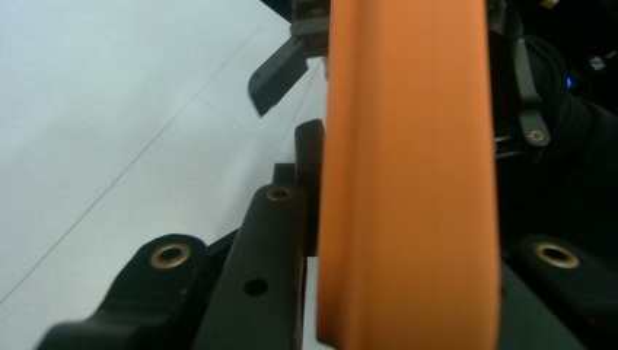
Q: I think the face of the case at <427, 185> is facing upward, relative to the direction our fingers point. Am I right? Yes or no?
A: Yes.
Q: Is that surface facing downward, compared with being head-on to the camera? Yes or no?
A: No.
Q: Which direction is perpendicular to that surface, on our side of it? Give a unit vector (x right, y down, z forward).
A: (-0.08, -0.20, -0.98)
